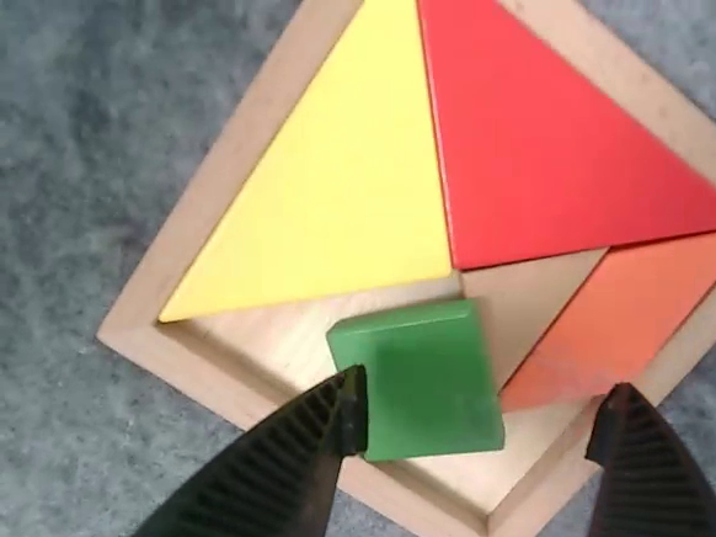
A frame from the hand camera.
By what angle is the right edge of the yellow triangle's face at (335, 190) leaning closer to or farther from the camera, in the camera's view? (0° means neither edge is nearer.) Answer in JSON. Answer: {"direction": "closer", "degrees": 5}
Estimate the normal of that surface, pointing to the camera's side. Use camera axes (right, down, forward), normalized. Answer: (-0.05, 0.21, -0.98)
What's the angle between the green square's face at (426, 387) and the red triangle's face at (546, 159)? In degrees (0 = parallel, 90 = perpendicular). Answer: 9°
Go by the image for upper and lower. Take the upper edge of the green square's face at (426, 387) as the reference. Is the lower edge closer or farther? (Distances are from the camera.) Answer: farther
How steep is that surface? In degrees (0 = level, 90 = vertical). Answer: 8°
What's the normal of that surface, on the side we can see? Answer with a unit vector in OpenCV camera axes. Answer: (-0.18, 0.25, -0.95)
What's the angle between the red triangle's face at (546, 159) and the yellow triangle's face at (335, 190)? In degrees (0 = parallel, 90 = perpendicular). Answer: 1°
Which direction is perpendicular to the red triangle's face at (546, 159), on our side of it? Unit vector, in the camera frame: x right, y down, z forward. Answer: (-0.03, 0.22, -0.98)
